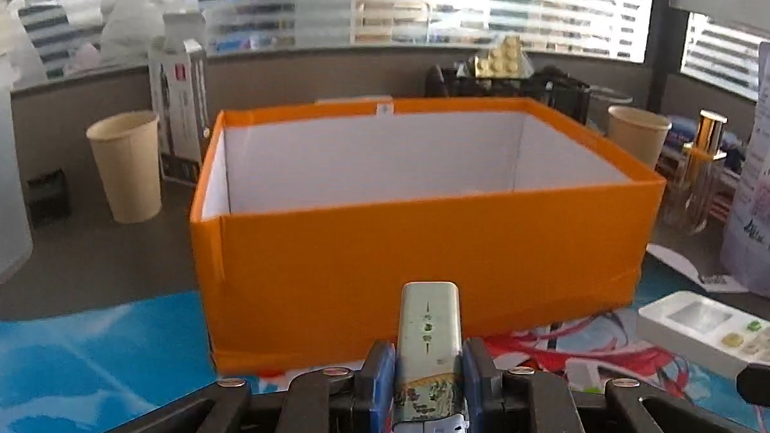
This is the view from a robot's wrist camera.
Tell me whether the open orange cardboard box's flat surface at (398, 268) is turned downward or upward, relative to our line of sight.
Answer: Downward.
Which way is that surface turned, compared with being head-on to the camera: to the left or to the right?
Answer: To the right.
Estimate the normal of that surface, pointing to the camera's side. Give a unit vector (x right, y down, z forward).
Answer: x=0.22, y=0.45, z=-0.87
